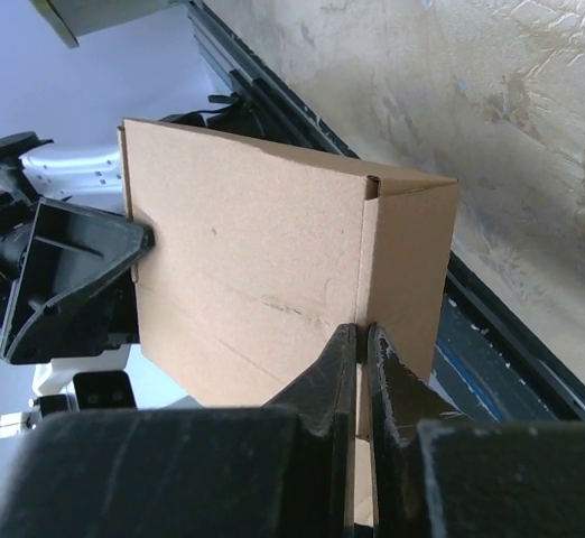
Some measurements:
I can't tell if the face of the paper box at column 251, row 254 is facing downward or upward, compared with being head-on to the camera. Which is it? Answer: Down
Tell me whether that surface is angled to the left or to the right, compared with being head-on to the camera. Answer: Left
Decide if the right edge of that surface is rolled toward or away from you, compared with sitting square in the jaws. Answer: Toward
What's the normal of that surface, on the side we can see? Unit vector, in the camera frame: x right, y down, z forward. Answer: x=-0.76, y=0.19, z=-0.62
